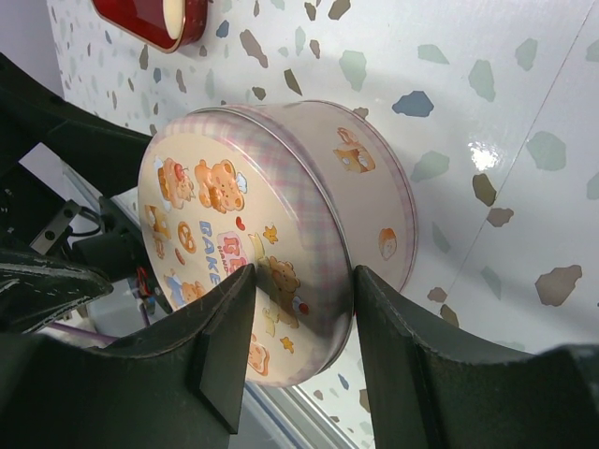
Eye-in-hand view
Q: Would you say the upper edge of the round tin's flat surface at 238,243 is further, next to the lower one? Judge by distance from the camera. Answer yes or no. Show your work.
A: Normal (right, down, forward): [-0.64, 0.30, -0.71]
Result: no
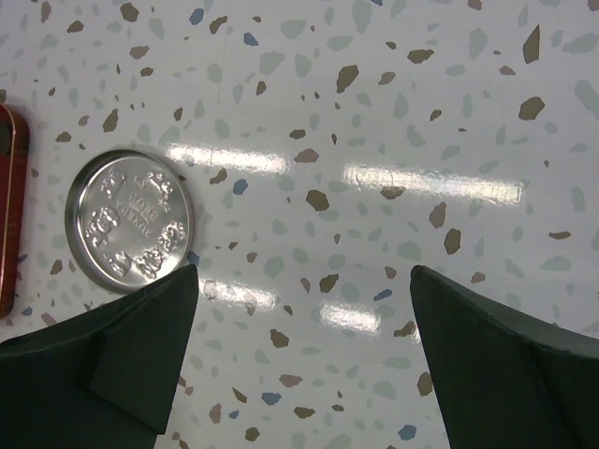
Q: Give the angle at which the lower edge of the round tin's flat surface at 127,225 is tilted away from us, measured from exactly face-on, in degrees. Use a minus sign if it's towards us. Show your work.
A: Normal (right, down, forward): [-0.24, 0.05, -0.97]
Result: 4
